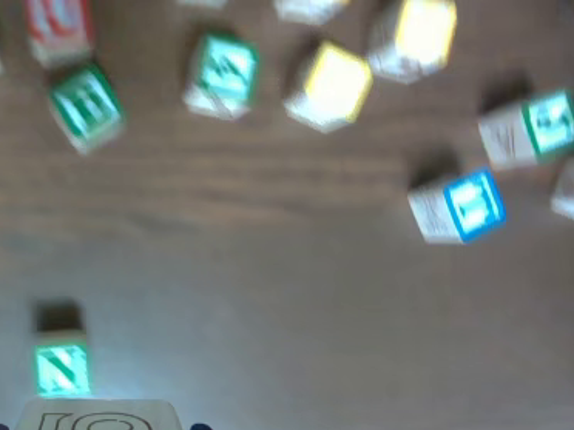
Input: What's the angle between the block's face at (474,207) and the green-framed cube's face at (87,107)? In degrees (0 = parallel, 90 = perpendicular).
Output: 1 degree
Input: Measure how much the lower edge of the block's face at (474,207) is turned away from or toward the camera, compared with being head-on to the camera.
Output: toward by 2 degrees
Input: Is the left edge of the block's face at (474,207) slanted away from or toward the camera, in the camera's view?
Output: toward
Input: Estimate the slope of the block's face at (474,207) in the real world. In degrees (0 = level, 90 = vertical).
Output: 1 degree
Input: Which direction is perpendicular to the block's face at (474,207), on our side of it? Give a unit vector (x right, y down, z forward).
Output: x=0.39, y=-0.03, z=-0.92
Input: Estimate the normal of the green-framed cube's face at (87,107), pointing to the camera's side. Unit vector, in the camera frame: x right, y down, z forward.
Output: x=0.40, y=-0.02, z=-0.92
